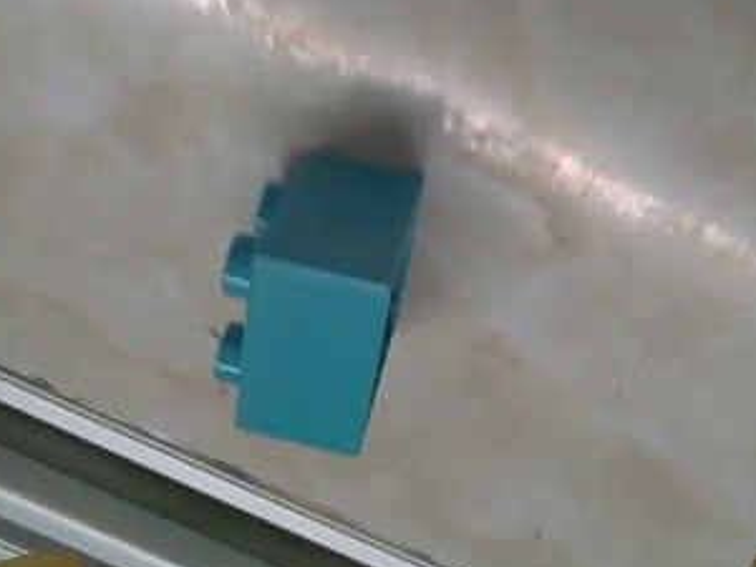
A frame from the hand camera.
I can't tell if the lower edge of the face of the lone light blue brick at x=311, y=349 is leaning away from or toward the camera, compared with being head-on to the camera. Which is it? Away
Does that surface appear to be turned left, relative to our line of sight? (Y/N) Y
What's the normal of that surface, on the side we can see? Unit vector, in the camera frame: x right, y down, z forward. (-0.17, 0.54, -0.82)
